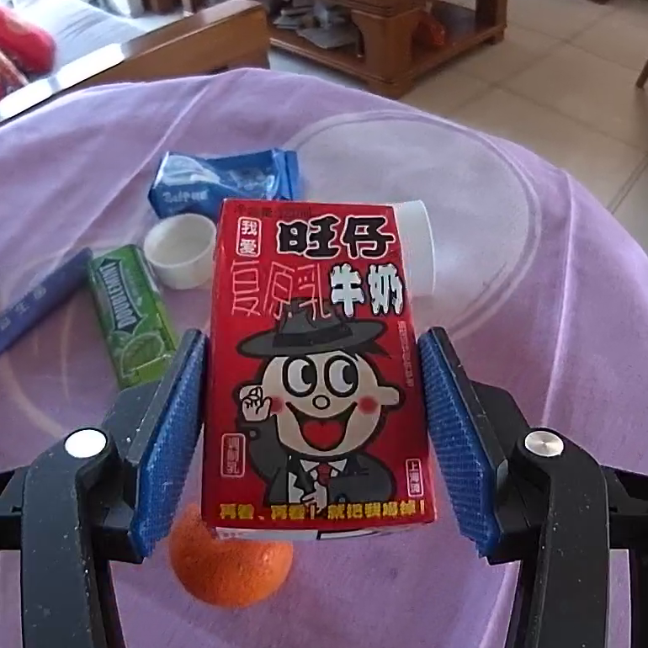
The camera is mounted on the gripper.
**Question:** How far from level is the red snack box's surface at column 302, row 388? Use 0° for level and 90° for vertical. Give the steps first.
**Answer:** Normal (right, down, forward): [0.07, -0.50, -0.86]
Up: [-0.11, -0.57, -0.82]
Result: 11 deg

